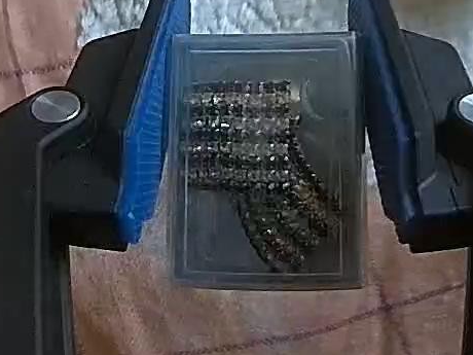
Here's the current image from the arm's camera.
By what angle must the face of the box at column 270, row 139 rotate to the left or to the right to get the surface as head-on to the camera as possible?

turn it right by 4°

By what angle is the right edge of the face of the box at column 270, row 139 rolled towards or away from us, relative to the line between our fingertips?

towards by 5°

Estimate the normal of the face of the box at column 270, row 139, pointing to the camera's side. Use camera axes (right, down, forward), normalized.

[-0.12, 0.03, -0.99]

